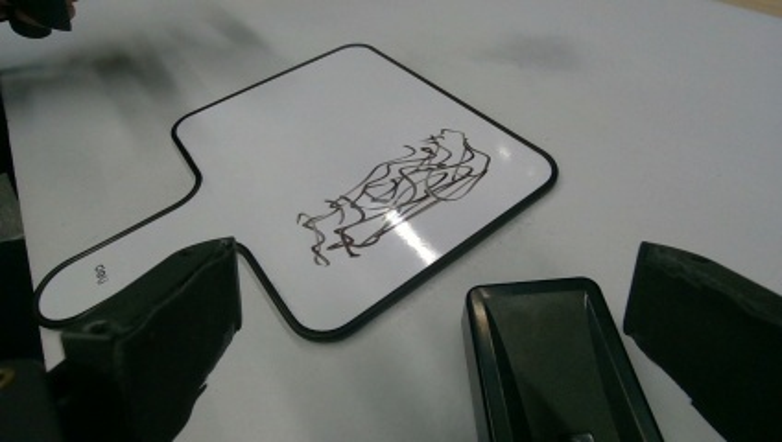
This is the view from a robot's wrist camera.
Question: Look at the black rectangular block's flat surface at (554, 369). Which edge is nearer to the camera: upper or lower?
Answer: lower

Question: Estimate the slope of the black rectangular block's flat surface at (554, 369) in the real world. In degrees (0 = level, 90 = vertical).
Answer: 1 degree

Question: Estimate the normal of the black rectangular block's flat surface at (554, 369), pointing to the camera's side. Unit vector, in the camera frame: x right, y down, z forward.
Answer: x=-0.11, y=-0.62, z=-0.78

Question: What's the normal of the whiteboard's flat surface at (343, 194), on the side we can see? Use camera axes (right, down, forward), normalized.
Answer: x=-0.10, y=-0.63, z=-0.77

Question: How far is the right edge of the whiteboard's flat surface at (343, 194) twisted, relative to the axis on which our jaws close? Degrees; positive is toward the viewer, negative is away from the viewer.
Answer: 6

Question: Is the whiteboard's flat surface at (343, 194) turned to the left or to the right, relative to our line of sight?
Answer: left

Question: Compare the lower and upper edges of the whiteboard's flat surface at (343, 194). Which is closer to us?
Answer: lower

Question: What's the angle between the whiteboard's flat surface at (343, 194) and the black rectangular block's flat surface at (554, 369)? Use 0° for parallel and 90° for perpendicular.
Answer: 1 degree

